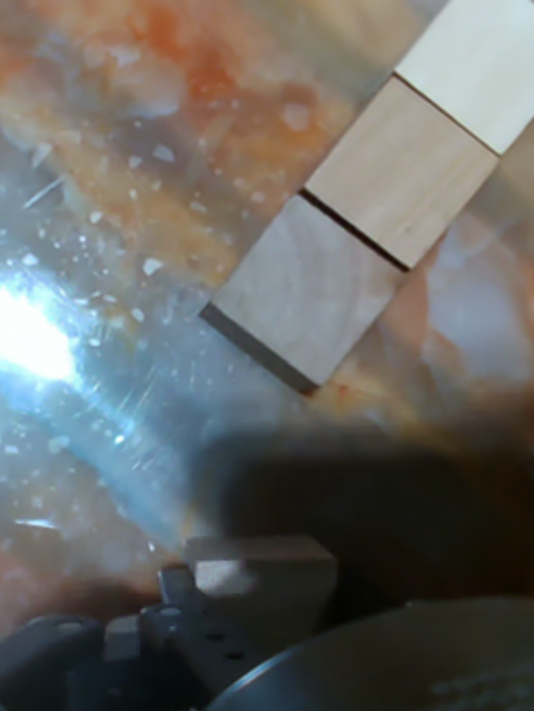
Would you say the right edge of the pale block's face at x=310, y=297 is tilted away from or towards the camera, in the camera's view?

Away from the camera

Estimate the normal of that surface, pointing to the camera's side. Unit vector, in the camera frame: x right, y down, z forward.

[0.15, -0.04, -0.99]

